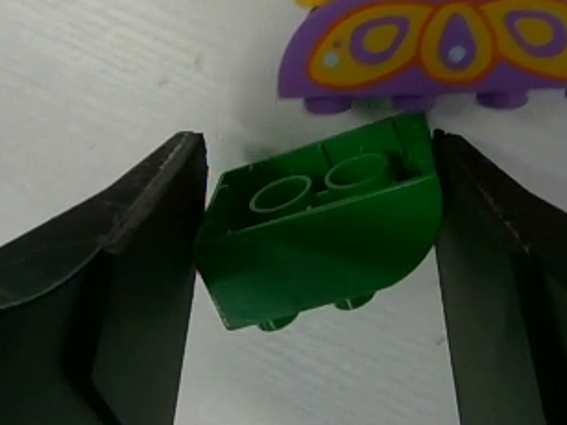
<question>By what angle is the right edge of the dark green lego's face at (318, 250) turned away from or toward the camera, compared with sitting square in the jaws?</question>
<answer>2° away.</answer>
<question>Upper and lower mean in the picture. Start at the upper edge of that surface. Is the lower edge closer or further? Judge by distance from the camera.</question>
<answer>Further.</answer>
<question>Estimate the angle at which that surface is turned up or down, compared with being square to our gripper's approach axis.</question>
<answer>31° up.</answer>
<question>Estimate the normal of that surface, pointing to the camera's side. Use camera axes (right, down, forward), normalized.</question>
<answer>(-0.01, 0.51, -0.86)</answer>
